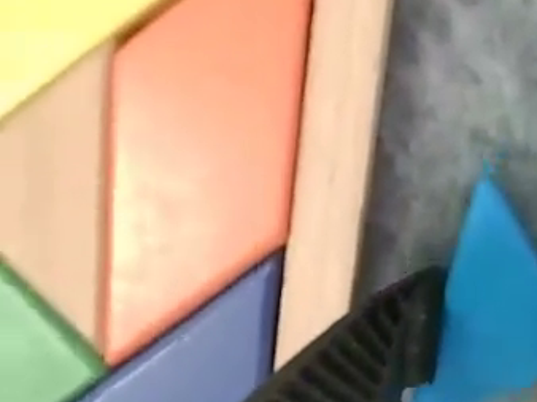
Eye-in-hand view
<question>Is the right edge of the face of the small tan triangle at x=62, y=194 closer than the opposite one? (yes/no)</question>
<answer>Yes.</answer>
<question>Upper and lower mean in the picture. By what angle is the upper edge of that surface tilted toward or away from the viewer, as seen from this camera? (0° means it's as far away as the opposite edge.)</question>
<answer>Toward by 18 deg.</answer>
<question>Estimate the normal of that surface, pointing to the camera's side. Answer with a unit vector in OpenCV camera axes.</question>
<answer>x=-0.21, y=0.28, z=-0.93</answer>
